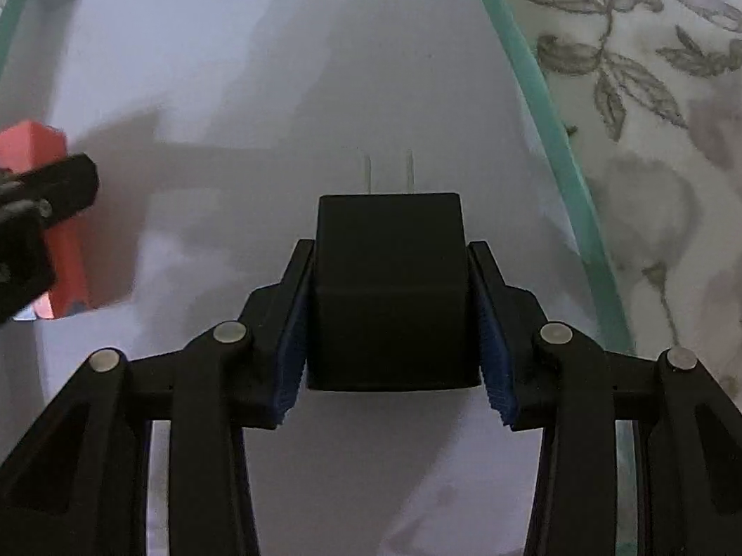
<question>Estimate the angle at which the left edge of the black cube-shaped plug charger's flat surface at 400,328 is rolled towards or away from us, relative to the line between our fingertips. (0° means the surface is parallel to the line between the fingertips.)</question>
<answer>Towards us by 1 degree.</answer>
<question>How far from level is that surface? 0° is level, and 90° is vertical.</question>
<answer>20 degrees.</answer>
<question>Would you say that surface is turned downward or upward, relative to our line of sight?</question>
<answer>Downward.</answer>
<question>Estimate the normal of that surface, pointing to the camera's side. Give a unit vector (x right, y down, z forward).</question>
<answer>x=-0.02, y=0.24, z=-0.97</answer>
